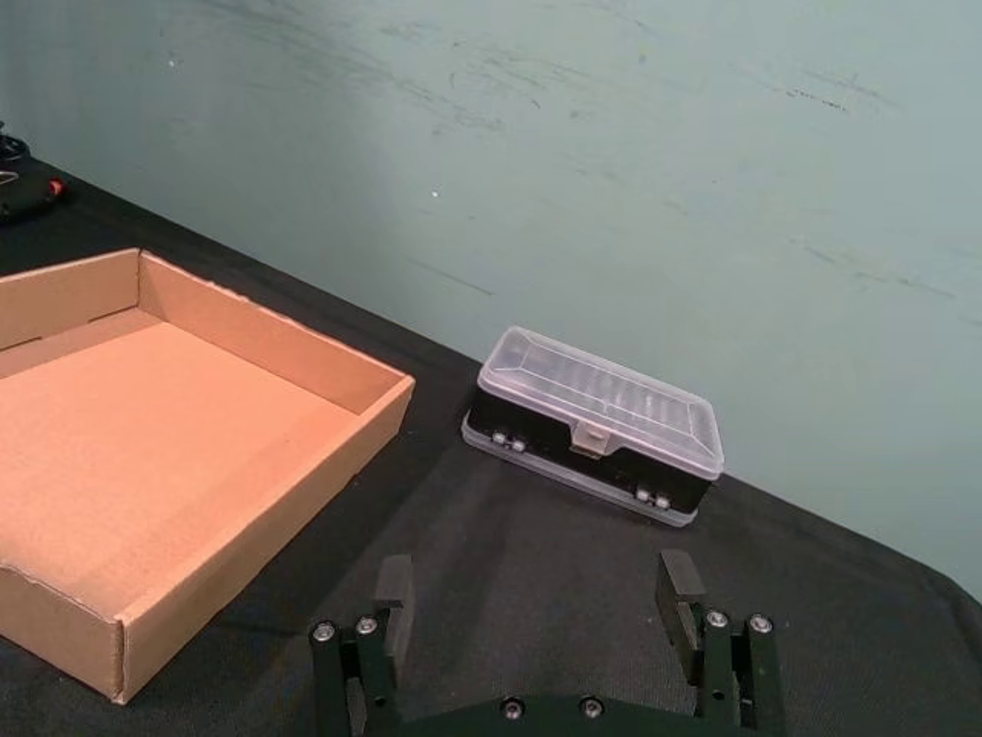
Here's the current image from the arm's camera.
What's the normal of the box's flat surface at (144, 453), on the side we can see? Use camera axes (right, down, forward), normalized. [0.32, -0.84, -0.45]
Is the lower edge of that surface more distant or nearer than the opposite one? Nearer
